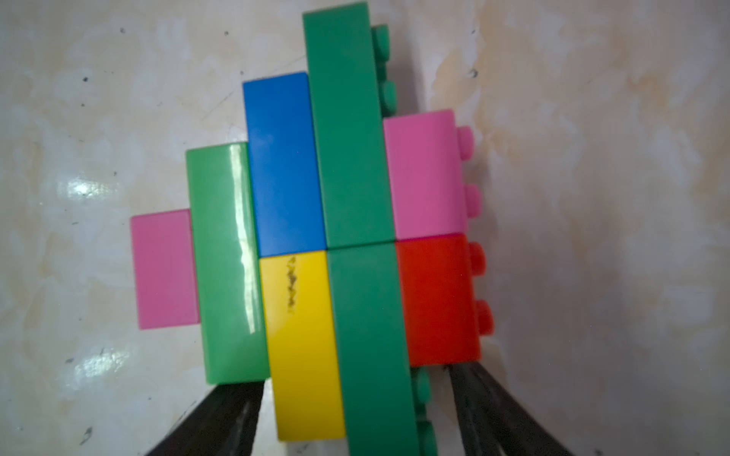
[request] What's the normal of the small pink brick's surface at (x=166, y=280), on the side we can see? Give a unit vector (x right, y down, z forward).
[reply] (-0.05, 0.01, -1.00)
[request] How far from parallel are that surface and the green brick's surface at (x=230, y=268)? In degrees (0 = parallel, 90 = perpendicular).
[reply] 1 degree.
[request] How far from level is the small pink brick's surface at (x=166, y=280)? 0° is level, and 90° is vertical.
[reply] 1 degree.
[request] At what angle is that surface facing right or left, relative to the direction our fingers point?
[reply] 5 degrees left.
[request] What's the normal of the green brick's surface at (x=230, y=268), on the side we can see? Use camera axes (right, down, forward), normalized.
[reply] (-0.03, 0.00, -1.00)
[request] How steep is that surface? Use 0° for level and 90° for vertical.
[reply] 0 degrees.
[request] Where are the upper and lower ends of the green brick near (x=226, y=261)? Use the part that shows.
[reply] (x=218, y=141) and (x=235, y=389)
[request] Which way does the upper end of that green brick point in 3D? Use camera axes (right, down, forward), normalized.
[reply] (-0.09, -1.00, 0.01)
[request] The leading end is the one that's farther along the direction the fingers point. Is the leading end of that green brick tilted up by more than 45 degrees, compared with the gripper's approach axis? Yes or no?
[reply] Yes.
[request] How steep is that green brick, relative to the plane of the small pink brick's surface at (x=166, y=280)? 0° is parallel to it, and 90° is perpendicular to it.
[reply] 1 degree.
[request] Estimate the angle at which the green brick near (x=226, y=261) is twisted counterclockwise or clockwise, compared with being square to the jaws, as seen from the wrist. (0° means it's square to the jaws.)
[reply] 7 degrees counterclockwise.
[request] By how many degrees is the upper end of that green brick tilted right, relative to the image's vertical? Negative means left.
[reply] -4
